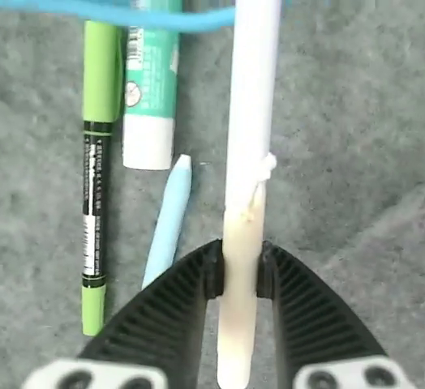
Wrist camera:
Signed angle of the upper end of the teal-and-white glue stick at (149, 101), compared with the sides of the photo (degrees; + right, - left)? 4
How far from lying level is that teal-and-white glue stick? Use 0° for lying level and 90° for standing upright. 4°.
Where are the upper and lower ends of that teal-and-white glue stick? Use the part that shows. (154, 27) and (145, 169)
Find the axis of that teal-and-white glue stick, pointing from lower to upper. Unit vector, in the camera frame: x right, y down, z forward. (0.08, -0.99, -0.10)
